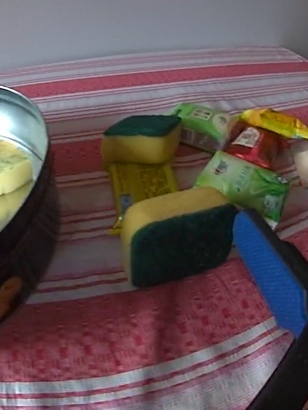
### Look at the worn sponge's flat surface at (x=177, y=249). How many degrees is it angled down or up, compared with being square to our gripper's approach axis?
5 deg down

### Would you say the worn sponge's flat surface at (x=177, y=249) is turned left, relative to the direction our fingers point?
no

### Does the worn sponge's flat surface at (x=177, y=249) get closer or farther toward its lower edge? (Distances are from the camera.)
farther

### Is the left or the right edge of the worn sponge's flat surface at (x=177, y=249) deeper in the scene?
the right edge

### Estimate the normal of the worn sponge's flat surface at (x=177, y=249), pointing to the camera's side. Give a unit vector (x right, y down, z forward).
(0.35, 0.56, -0.75)

